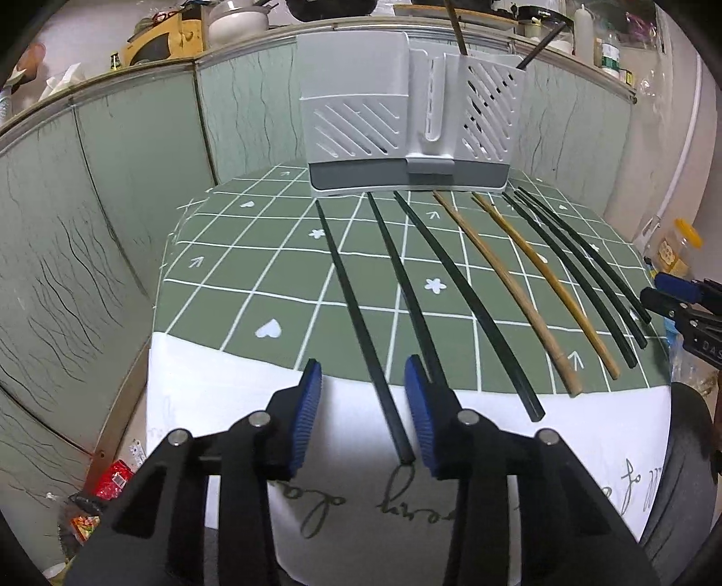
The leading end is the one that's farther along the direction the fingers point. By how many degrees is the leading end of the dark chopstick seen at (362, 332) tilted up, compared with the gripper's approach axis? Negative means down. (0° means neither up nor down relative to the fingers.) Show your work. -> Ends: upper (316, 200); lower (409, 464)
Axis, lower to upper (right, down, forward): x=-0.26, y=-0.68, z=0.69
Fingers: x=-0.01, y=-0.24, z=0.97
Result: 30
